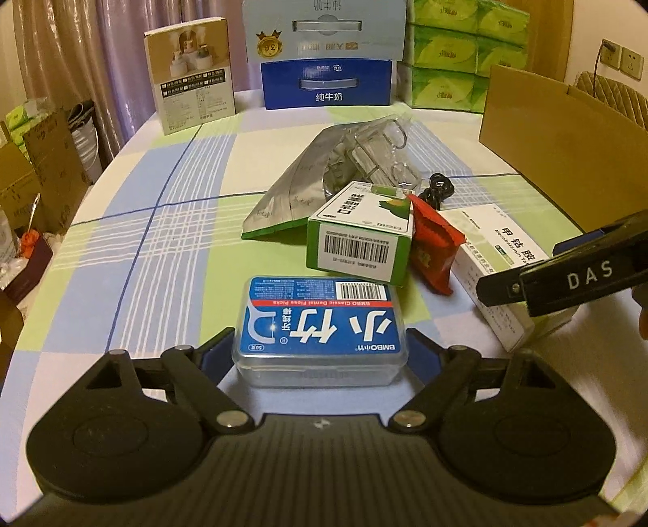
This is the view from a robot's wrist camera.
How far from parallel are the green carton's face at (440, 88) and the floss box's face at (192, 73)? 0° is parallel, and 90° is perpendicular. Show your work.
Normal (right, down, forward): [0.09, 0.71, -0.70]
Other normal: [0.51, 0.62, -0.59]
Result: 25 deg
